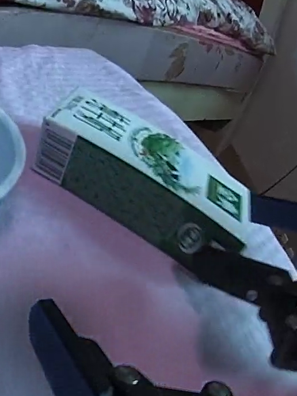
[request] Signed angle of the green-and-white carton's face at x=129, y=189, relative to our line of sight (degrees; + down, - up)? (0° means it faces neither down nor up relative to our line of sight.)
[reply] 32
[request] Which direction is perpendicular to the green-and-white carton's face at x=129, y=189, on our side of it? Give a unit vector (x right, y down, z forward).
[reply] (-0.23, 0.53, -0.82)
